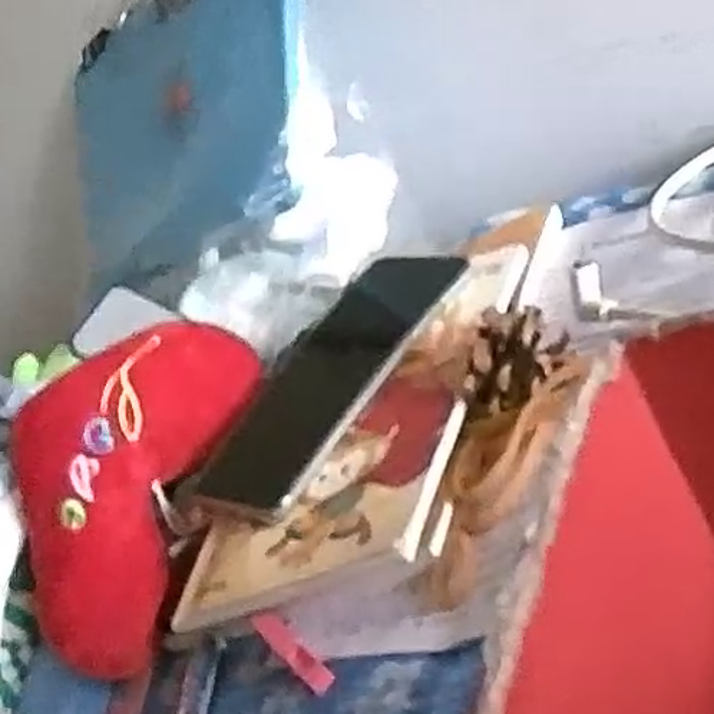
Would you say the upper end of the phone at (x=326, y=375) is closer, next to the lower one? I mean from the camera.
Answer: no
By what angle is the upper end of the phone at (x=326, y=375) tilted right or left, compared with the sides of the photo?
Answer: right by 37 degrees
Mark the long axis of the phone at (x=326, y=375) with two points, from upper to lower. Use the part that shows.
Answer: (x=442, y=235) and (x=221, y=524)
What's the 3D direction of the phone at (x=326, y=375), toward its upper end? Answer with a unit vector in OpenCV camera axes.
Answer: x=0.55, y=-0.66, z=0.51
